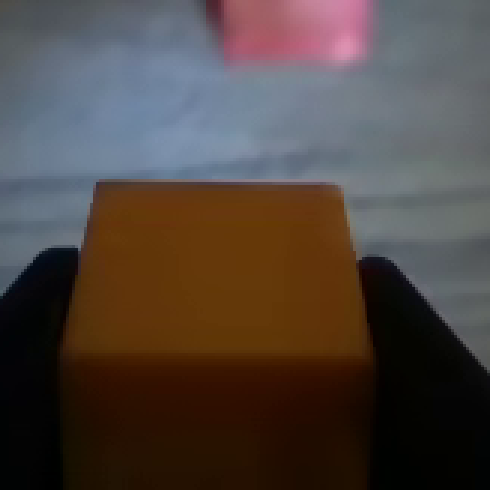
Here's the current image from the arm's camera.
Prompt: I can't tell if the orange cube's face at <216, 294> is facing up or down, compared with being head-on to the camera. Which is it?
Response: Up

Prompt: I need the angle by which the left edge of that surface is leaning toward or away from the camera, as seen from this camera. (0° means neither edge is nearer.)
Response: Toward the camera by 5 deg

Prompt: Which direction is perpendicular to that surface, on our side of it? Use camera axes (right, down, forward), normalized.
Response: (0.07, -0.79, -0.62)

